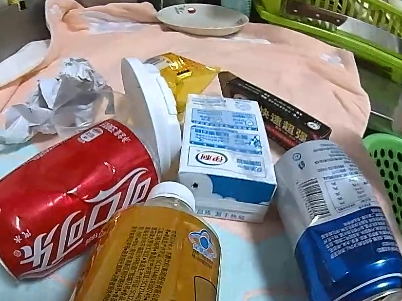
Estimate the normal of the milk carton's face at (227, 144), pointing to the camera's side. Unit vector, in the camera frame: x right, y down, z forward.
x=0.11, y=-0.77, z=-0.62

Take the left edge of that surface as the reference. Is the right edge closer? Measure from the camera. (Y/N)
N

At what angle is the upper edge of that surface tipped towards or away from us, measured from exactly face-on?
away from us by 53 degrees

